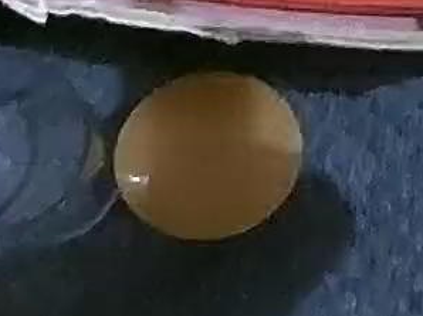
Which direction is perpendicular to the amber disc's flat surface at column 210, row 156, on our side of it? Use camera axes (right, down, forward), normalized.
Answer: (-0.14, -0.15, -0.98)
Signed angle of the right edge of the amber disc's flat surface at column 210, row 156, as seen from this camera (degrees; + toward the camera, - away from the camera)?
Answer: 8
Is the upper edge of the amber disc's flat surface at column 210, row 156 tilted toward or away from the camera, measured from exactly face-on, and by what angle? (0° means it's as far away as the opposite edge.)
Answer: 9 deg away
